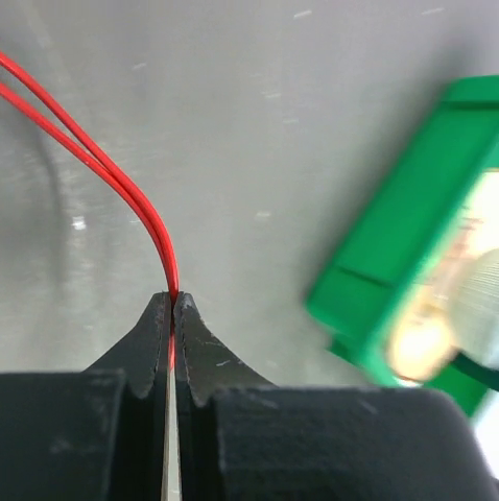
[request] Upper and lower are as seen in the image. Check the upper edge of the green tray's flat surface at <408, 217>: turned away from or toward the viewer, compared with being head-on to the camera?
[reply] away
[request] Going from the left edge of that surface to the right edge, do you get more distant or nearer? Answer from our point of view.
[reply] nearer
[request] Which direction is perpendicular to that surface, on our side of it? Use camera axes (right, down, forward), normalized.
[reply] x=-0.57, y=-0.57, z=-0.59
